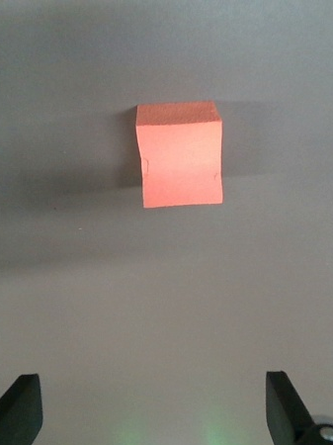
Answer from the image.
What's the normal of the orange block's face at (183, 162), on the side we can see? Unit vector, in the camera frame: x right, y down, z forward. x=0.00, y=0.47, z=-0.88
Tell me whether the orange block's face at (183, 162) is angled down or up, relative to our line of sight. down
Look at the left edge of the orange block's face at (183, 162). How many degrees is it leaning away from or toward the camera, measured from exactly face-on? toward by 2°
